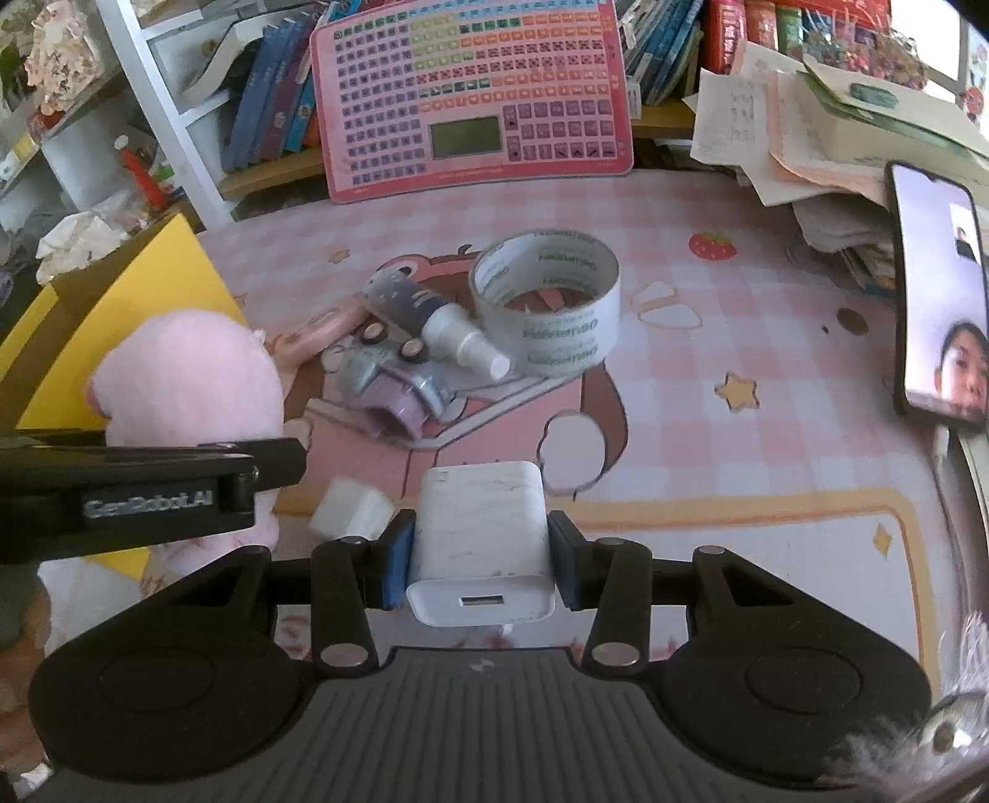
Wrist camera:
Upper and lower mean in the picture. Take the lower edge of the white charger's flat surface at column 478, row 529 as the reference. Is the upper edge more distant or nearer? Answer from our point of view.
More distant
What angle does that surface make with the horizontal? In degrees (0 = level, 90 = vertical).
16°
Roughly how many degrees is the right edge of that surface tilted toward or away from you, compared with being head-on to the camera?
Toward by 8°
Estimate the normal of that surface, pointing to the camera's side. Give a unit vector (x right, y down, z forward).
x=-0.09, y=-0.81, z=-0.58
